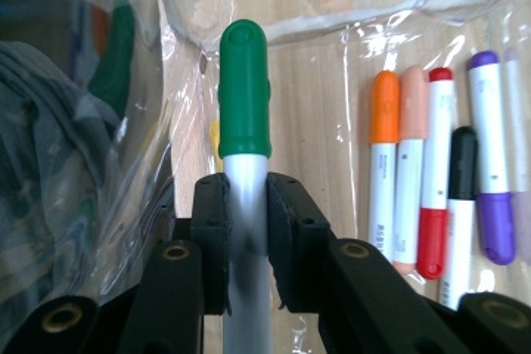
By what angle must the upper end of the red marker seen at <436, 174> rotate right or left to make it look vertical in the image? turn it left by 4 degrees
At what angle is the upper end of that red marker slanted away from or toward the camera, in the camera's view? 0 degrees
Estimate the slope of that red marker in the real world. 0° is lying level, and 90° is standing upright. 1 degree
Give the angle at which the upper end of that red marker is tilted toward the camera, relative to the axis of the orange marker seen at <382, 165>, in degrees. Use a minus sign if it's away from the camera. -1
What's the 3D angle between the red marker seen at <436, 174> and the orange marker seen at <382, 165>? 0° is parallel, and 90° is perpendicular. 1 degree
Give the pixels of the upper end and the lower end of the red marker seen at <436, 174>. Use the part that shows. <443, 67> and <429, 279>
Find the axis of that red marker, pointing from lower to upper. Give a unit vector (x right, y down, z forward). (0.05, -1.00, -0.03)
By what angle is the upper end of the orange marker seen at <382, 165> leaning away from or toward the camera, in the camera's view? 0 degrees
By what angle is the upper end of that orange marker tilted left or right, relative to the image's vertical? right by 2 degrees
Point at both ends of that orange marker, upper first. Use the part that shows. <386, 71> and <378, 257>
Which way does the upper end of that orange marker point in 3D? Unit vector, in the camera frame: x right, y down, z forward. (0.03, -1.00, -0.04)
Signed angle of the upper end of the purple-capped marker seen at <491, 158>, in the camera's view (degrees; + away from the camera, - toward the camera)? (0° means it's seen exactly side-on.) -2
